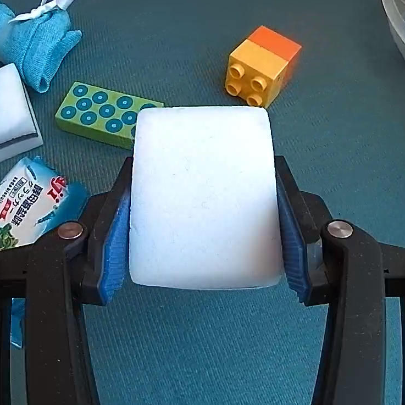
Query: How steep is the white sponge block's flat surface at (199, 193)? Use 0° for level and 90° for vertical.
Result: 6 deg
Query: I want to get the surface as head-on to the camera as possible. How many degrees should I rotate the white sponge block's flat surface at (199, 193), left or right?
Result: turn it left by 3 deg
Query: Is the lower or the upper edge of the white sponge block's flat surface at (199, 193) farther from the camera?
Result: upper
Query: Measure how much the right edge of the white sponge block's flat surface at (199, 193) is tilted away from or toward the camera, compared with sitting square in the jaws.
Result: away by 4 deg
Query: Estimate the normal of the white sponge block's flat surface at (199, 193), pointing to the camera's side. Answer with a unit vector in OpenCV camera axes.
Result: (0.06, -0.25, -0.97)
